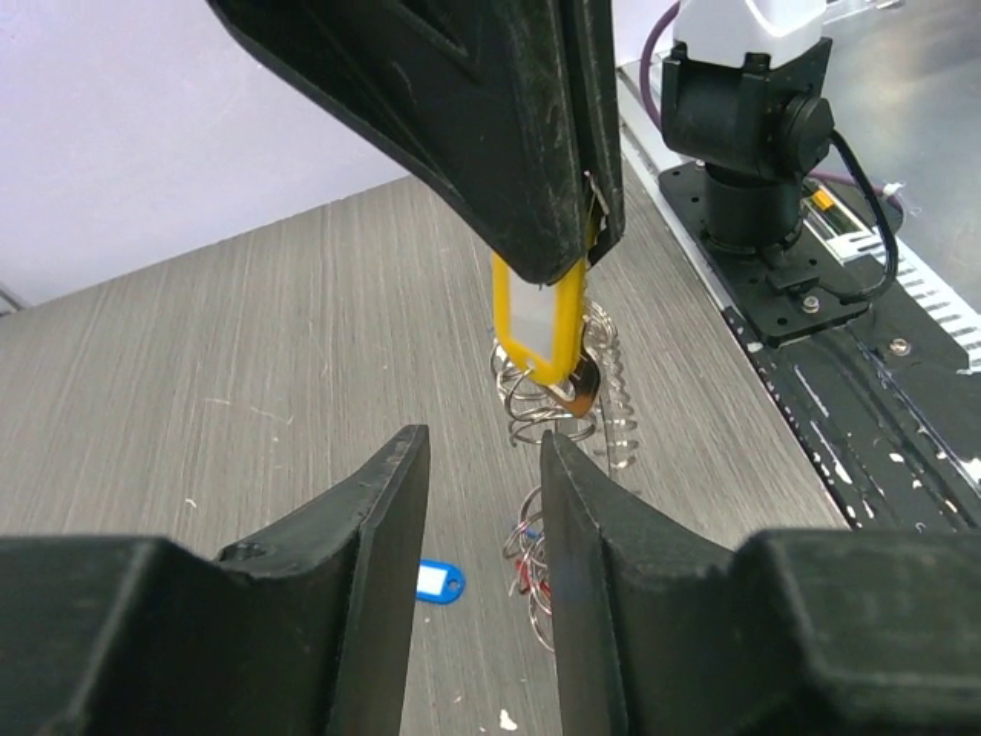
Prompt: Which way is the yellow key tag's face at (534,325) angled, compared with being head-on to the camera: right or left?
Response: Left

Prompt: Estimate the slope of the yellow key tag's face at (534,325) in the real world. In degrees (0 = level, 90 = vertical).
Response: 75°

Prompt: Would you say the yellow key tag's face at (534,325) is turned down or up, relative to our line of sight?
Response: Down

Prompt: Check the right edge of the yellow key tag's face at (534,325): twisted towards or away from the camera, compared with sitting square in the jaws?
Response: Towards

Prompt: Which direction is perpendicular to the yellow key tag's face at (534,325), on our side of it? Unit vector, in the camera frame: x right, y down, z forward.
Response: (-0.71, 0.50, -0.50)

